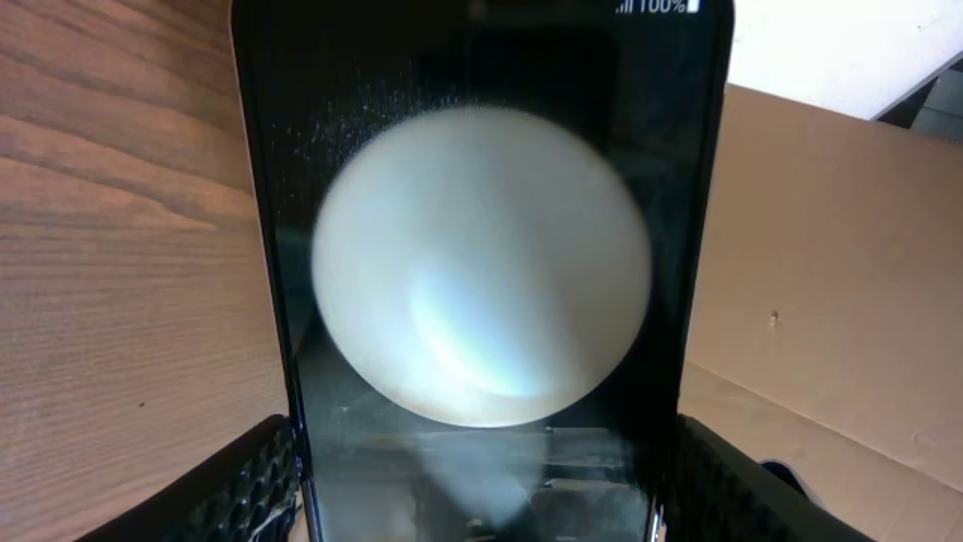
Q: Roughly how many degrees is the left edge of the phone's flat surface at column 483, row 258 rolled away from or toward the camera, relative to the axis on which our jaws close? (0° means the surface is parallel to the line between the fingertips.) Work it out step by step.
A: Normal (right, down, forward): (-0.02, 0.36, -0.93)
Line between the fingertips: (1.00, 0.01, -0.01)
Result: 1 deg away from the camera
